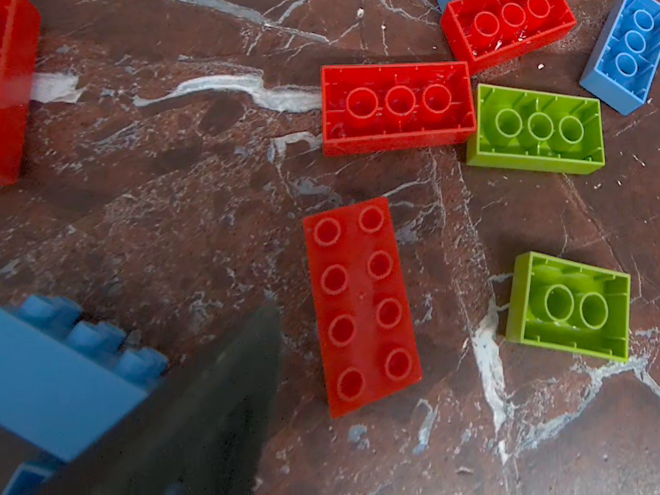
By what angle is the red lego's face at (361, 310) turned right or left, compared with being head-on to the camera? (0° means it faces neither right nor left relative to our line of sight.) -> 5° right
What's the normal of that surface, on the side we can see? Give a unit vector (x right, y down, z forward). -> x=0.03, y=-0.13, z=-0.99
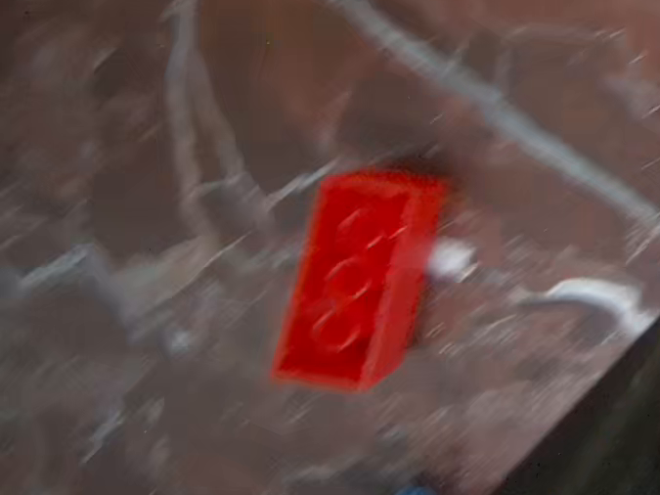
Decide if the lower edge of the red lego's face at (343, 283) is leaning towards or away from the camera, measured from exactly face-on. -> away from the camera
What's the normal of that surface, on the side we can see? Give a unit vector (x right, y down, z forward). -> x=-0.56, y=0.18, z=-0.81
